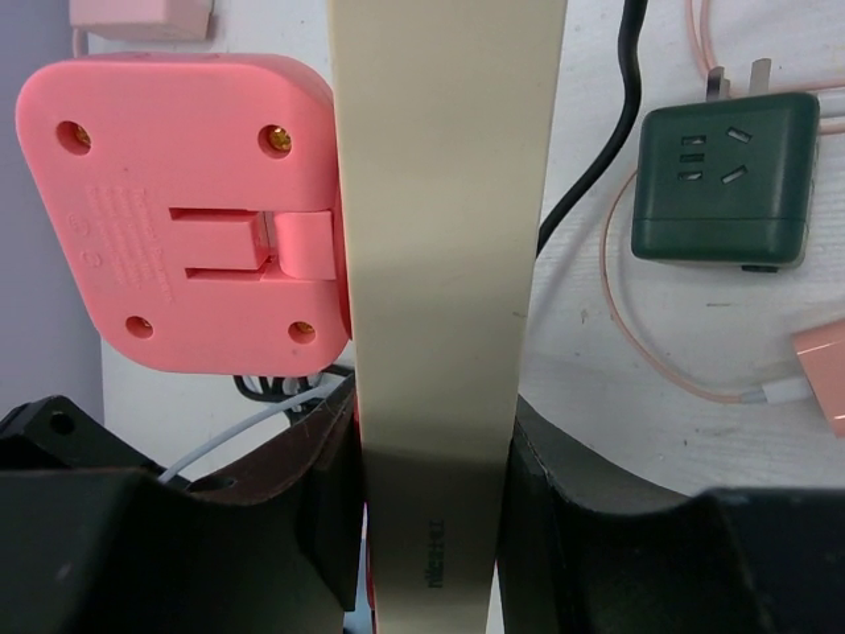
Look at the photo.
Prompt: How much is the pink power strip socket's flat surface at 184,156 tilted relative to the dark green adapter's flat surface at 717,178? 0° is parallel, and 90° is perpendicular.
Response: 45 deg

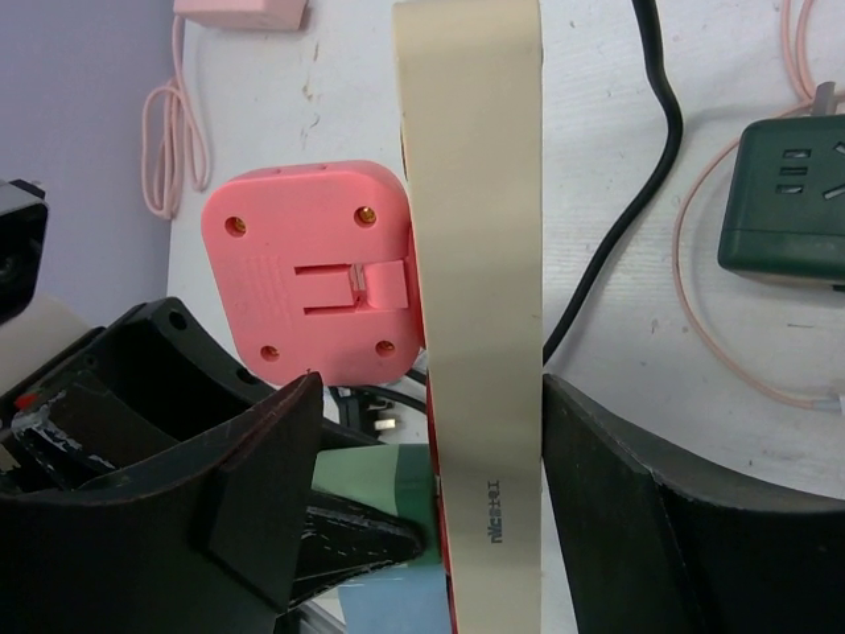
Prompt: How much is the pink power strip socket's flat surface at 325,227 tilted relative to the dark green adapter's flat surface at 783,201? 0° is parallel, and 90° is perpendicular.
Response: 48 deg

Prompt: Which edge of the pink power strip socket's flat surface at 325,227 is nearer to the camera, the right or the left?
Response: the right edge

